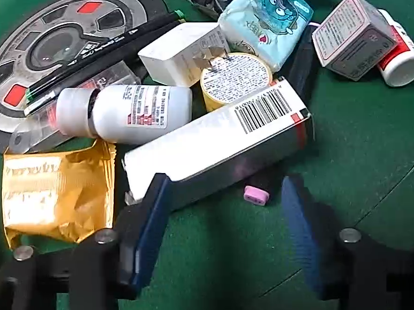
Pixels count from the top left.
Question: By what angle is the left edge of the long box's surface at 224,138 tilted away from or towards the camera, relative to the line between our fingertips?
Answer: Away from the camera by 6°

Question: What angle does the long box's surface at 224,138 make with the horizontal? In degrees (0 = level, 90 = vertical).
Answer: 3°

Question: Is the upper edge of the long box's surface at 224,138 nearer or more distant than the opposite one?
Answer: More distant

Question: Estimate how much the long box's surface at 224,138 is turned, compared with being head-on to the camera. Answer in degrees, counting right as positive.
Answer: -7

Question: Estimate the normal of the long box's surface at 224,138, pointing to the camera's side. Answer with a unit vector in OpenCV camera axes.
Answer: x=-0.16, y=-0.41, z=-0.90

